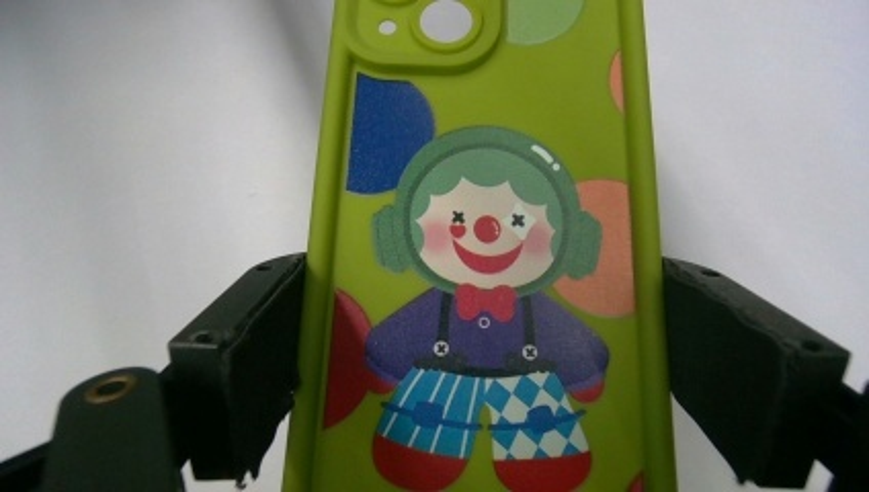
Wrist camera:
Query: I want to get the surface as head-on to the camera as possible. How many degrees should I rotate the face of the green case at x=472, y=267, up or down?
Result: Turn it 9 degrees down
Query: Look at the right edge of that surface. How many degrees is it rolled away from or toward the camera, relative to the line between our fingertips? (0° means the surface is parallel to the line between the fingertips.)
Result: 2 degrees toward
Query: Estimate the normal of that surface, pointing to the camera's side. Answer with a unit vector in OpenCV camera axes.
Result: (-0.03, -0.21, -0.98)
